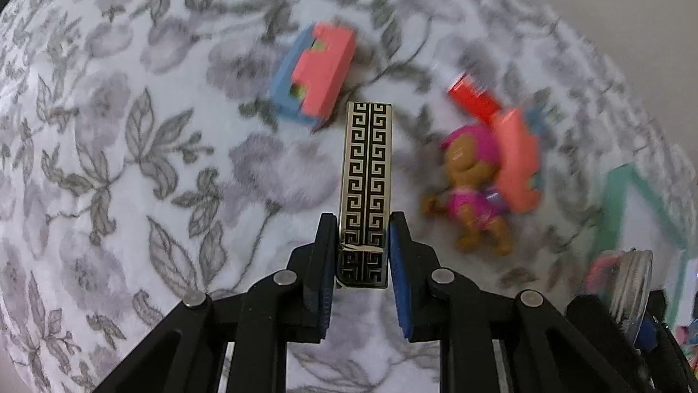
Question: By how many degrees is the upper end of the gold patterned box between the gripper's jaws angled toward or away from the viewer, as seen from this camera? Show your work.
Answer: Ends: upper (371, 102); lower (360, 287)
Axis, lower to upper (right, down, forward): [0.07, -1.00, 0.06]
Result: Away by 5 deg

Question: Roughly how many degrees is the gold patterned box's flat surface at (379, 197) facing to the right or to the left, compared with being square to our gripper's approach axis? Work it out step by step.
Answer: Normal (right, down, forward): [0.01, -0.06, -1.00]
Fingers: [0.02, -0.42, 0.91]
Result: Right by 2 deg

